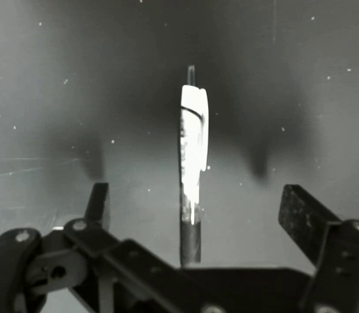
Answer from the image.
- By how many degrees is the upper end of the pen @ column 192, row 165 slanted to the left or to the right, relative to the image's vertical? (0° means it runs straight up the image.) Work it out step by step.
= Ends: upper column 195, row 65; lower column 189, row 267
Result: 2 degrees to the right.
